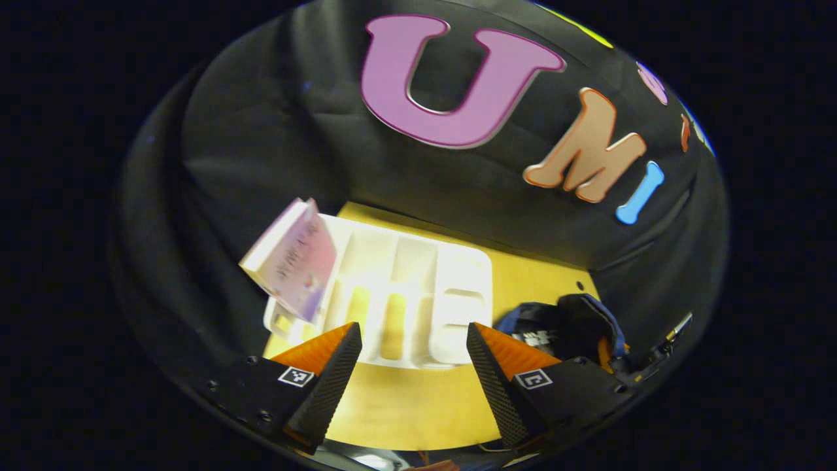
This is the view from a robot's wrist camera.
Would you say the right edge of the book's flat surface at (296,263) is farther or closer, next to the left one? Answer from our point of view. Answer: farther
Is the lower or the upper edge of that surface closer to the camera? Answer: the upper edge
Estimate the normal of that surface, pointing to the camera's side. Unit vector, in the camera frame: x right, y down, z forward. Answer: [0.99, 0.10, -0.08]
